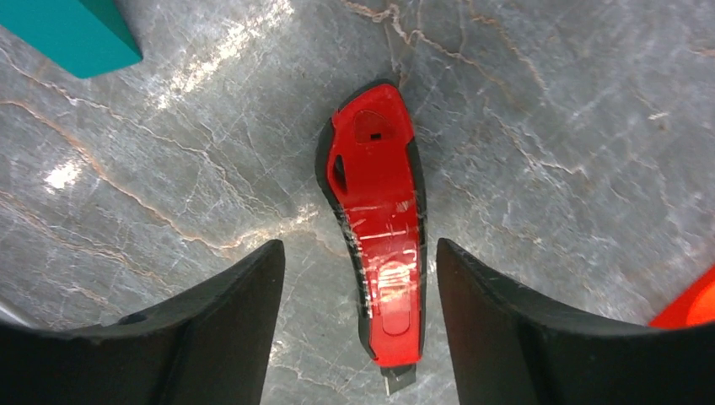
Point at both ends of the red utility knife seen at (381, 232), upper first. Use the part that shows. (359, 83) and (405, 391)
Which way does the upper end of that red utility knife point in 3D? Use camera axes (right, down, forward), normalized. x=-0.16, y=-0.88, z=-0.45
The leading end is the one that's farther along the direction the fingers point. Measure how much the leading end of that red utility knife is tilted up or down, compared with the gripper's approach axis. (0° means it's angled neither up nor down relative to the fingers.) up by 67 degrees
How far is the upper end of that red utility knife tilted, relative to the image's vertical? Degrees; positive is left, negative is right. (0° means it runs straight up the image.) 8
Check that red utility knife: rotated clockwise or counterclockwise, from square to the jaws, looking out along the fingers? counterclockwise
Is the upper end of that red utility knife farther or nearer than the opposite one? nearer
